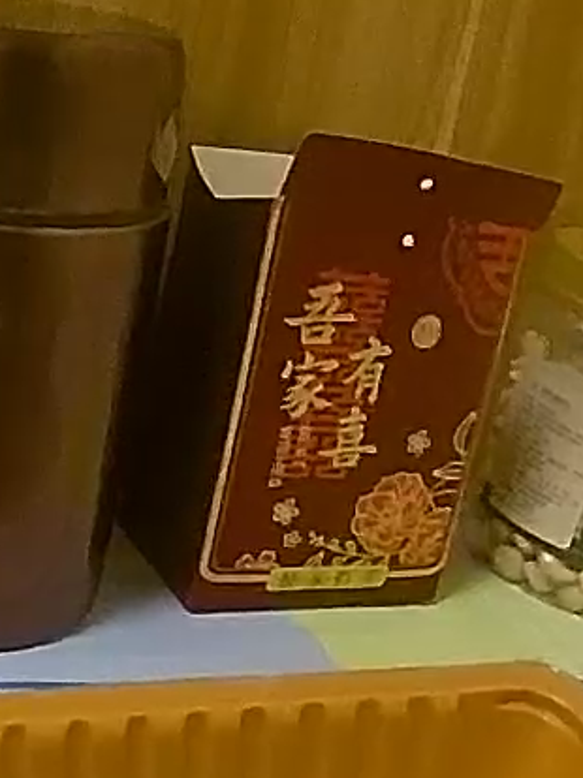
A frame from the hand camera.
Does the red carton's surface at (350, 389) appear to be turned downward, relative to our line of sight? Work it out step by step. Normal (right, down, forward): x=0.48, y=0.37, z=-0.79
Result: yes
